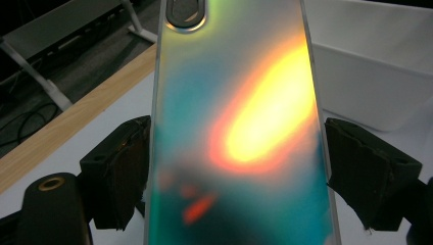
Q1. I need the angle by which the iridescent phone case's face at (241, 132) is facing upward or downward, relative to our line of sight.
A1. 11° up

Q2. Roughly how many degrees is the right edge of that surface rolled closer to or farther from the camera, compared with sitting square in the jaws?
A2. 1° farther

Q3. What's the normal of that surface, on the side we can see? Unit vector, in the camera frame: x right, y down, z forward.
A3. (0.01, -0.23, -0.97)

